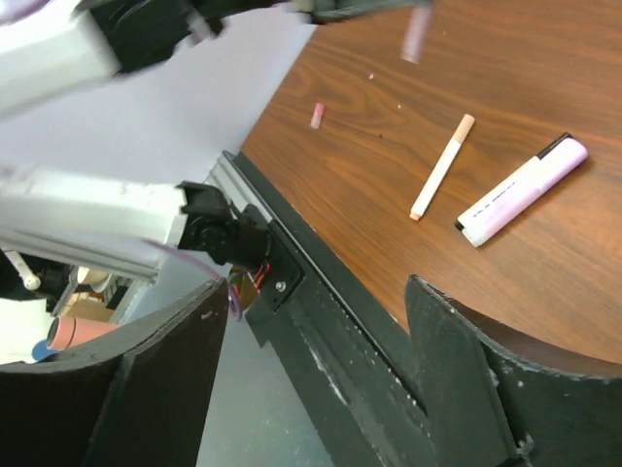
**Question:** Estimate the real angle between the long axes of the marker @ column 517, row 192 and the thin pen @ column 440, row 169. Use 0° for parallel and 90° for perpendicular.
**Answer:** 25°

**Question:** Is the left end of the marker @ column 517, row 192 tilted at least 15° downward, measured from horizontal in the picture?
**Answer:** yes

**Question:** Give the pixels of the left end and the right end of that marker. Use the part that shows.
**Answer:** column 464, row 236 and column 579, row 141

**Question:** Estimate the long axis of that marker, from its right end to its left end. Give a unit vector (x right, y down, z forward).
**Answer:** x=-0.63, y=0.65, z=0.42

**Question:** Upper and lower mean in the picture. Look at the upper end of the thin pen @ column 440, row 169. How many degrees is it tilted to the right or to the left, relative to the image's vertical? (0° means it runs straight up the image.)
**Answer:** 29° to the right

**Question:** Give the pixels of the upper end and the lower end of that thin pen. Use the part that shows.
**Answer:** column 471, row 115 and column 412, row 219

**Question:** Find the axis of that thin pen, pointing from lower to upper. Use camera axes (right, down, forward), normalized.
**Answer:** x=0.48, y=-0.88, z=-0.08

